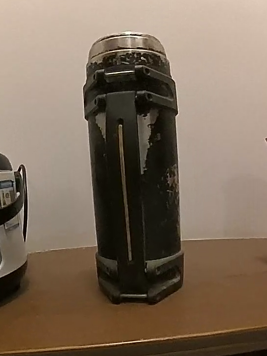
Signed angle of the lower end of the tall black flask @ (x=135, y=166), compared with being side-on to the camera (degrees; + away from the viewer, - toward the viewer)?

-4

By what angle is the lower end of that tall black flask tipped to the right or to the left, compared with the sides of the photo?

to the right by 3 degrees

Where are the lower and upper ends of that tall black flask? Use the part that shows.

(x=142, y=303) and (x=126, y=32)

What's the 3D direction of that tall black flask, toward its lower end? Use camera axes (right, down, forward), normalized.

[0.05, 1.00, -0.02]

